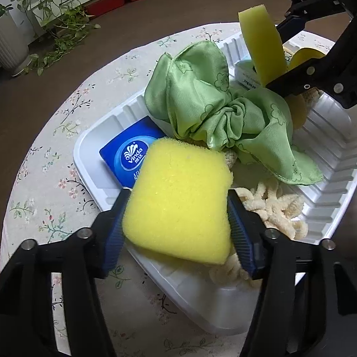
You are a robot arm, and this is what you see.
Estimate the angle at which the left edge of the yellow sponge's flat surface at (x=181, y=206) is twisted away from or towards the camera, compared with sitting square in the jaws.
towards by 2°

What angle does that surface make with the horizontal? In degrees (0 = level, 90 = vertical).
10°

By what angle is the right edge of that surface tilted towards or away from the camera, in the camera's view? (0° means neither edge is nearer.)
away by 4°

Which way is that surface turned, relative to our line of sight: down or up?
up

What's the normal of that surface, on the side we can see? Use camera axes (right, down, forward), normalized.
(0.06, -0.40, -0.92)

